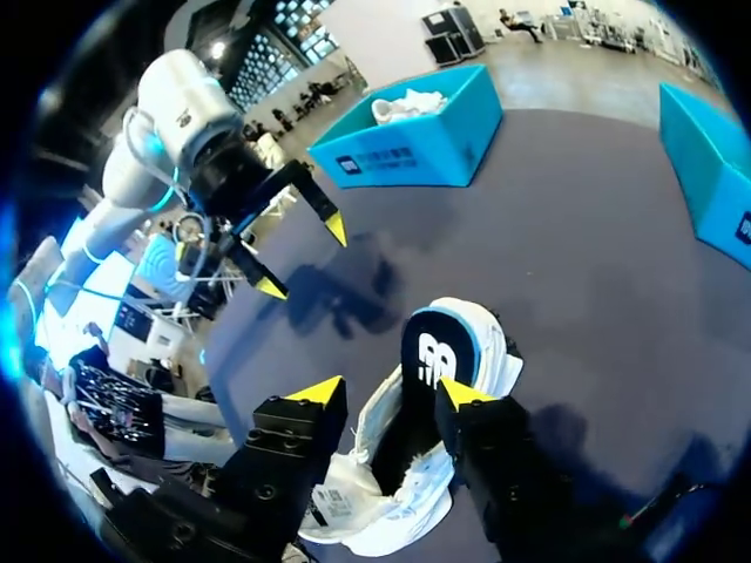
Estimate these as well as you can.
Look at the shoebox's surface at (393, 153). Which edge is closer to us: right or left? Right
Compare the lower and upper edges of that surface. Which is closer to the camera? Upper
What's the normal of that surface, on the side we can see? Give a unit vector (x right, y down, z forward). x=-0.50, y=0.84, z=-0.23
